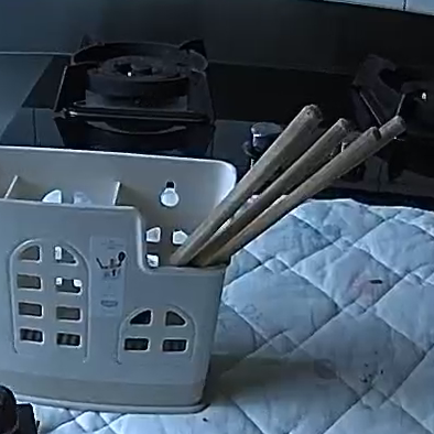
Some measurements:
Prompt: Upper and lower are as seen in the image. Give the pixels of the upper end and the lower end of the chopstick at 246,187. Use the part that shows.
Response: 318,108 and 172,266

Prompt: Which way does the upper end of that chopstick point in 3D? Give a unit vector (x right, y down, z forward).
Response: x=0.43, y=-0.45, z=-0.78

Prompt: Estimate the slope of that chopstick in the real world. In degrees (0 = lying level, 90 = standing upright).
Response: 55°

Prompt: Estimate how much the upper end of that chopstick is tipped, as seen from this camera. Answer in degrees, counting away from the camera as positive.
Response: -49

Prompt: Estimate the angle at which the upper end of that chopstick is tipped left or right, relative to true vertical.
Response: Right by 26°

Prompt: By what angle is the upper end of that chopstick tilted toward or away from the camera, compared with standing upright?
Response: Toward by 27°

